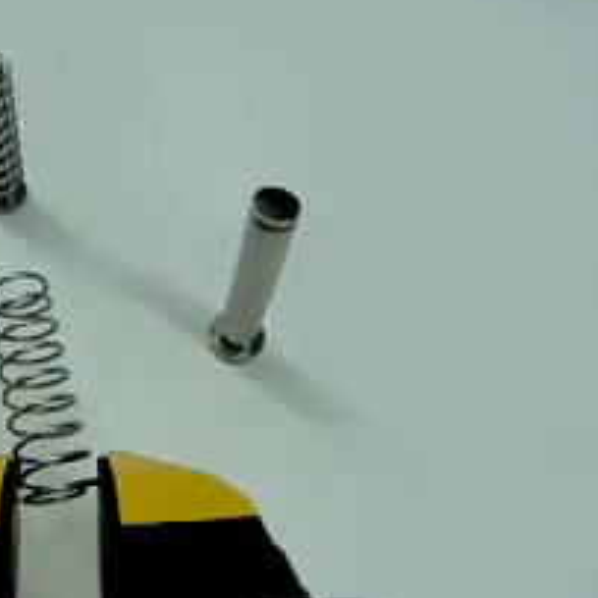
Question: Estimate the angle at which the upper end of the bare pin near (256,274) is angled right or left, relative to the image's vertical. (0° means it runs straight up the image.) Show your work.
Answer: Ends: upper (281,186); lower (227,361)
Result: Right by 17 deg.

